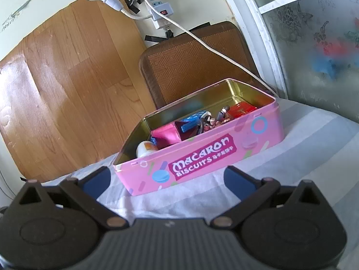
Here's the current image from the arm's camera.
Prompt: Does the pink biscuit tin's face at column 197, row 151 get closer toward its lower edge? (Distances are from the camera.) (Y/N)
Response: N

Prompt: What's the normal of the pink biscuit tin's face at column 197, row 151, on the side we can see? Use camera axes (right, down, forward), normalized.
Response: x=0.00, y=0.40, z=-0.92

